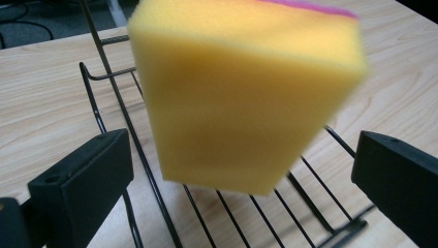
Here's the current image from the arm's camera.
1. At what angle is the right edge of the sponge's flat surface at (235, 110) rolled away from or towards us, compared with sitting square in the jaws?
6 deg towards
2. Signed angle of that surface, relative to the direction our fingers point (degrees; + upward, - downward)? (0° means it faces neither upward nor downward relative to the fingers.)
-35
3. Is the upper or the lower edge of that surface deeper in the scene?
lower
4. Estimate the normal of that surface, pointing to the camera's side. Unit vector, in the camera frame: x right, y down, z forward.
x=-0.11, y=0.80, z=-0.60
